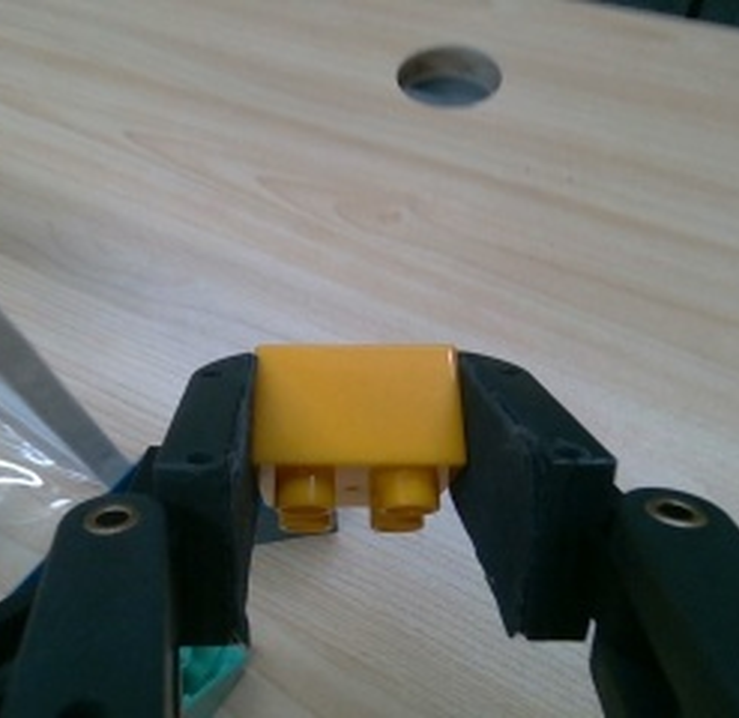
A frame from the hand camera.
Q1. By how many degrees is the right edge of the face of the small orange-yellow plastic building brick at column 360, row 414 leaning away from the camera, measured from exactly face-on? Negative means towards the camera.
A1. 4

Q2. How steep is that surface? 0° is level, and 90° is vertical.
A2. 10 deg.

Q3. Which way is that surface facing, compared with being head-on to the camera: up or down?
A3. Up.

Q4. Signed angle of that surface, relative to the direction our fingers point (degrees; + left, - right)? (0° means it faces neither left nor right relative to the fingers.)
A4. 2

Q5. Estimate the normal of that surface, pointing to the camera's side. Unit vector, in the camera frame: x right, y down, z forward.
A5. x=0.08, y=-0.39, z=-0.92

